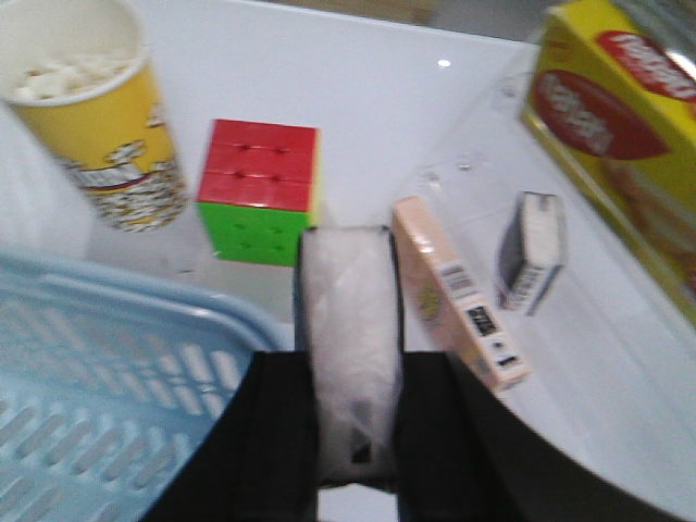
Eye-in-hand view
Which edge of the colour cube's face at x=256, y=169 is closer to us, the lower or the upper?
The lower edge.

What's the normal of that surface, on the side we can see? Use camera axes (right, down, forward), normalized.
x=0.06, y=-0.49, z=-0.87

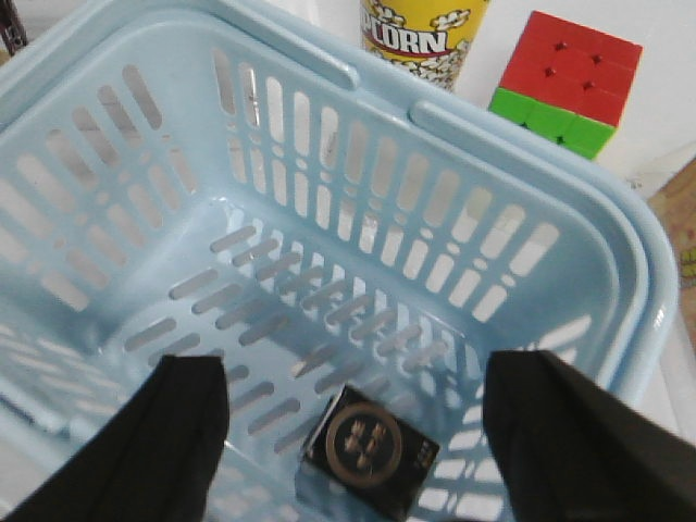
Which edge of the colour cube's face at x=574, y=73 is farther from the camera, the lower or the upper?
The upper edge.

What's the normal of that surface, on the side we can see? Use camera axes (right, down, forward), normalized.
x=0.04, y=-0.40, z=-0.92

